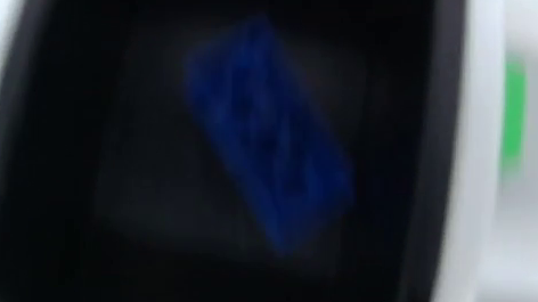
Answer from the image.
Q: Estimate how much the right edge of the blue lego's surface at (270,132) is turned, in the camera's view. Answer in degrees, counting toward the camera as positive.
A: -1
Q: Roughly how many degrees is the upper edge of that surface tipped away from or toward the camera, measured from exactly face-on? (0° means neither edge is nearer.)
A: 7 deg away from the camera
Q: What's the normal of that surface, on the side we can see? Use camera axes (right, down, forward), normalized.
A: [0.01, -0.08, -1.00]
